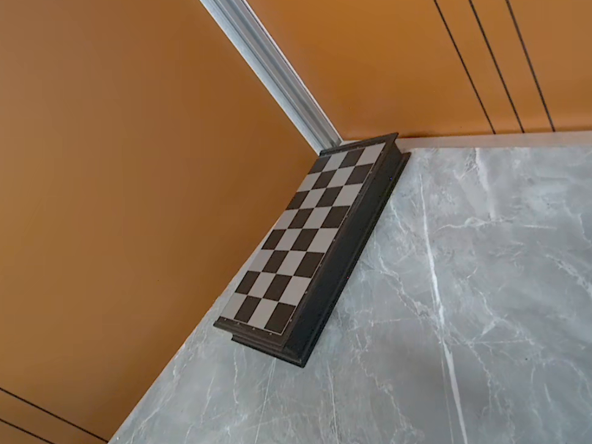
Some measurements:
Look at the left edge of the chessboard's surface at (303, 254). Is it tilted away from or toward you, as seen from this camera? Away from me.
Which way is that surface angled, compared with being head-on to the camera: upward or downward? Upward.
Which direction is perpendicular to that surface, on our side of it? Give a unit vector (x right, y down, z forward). (-0.61, -0.64, -0.47)
